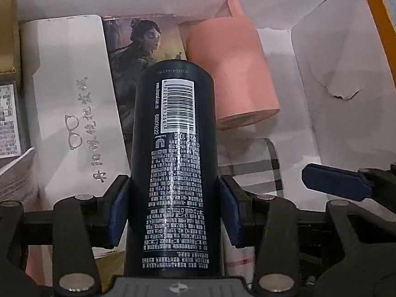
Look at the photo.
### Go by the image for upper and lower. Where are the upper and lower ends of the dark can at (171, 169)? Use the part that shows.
(174, 59) and (169, 278)

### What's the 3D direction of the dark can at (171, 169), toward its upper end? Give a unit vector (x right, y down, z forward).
x=-0.02, y=-0.89, z=0.46

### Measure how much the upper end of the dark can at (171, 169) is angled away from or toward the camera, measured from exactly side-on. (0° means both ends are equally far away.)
26 deg away from the camera

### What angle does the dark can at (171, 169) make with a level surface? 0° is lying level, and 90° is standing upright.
15 deg

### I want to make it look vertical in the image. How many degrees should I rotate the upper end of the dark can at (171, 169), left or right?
turn it 1 deg left

